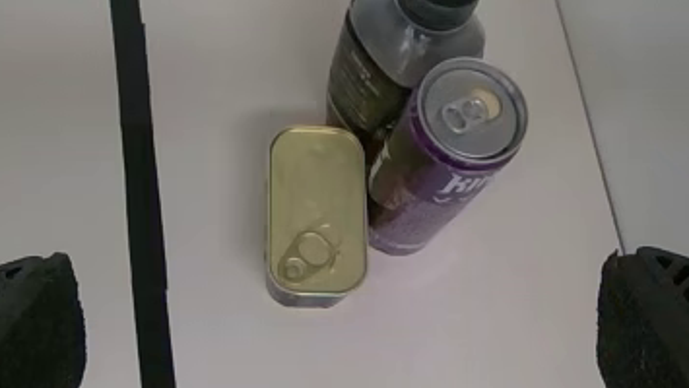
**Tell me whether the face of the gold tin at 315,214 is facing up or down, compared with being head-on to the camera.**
up

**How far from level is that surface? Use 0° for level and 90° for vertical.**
2 degrees

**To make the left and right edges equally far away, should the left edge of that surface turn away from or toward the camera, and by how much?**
turn it 7 degrees away from the camera

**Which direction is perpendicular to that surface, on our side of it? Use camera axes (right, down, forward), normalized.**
(0.16, -0.31, -0.94)

